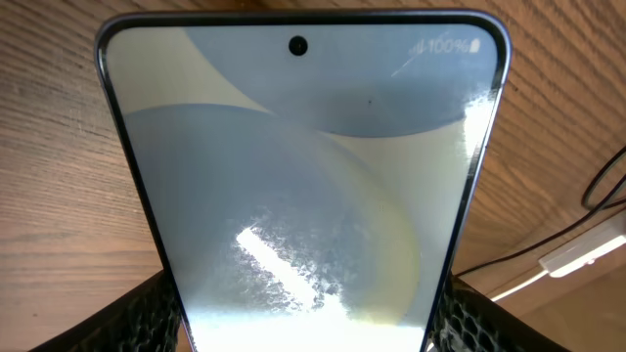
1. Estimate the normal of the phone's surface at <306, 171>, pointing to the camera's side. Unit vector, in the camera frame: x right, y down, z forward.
[-0.01, 0.49, -0.87]
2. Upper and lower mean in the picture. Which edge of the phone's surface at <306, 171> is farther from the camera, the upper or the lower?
Lower
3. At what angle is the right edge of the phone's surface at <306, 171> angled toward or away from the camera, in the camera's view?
2 deg toward
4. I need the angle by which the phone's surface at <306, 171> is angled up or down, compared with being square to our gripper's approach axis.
3 deg down
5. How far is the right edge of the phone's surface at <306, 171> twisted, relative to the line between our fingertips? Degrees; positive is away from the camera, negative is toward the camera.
0
